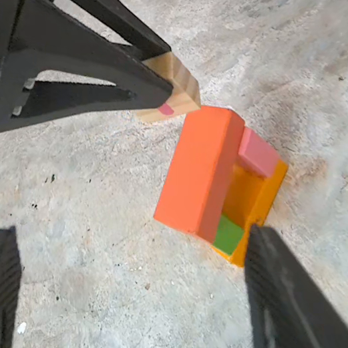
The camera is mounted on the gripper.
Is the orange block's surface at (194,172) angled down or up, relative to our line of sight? up
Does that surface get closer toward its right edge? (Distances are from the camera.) yes
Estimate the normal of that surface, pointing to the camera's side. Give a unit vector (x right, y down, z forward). (-0.59, -0.34, -0.73)
